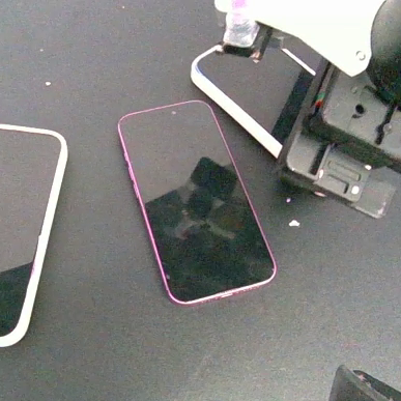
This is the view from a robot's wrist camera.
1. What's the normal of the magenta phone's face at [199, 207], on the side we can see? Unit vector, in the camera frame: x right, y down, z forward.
x=0.14, y=-0.48, z=-0.87
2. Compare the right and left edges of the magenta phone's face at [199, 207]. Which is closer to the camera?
The left edge
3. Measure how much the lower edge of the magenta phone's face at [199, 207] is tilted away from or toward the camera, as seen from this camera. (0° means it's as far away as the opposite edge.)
28° toward the camera
